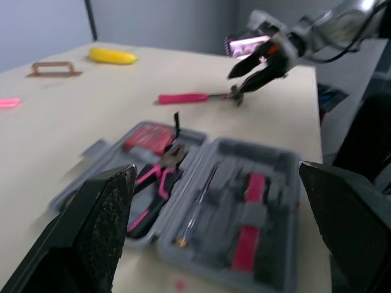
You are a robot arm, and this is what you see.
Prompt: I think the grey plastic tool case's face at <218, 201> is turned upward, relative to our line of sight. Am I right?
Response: yep

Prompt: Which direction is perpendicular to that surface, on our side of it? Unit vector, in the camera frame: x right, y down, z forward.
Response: [0.03, -0.80, -0.61]

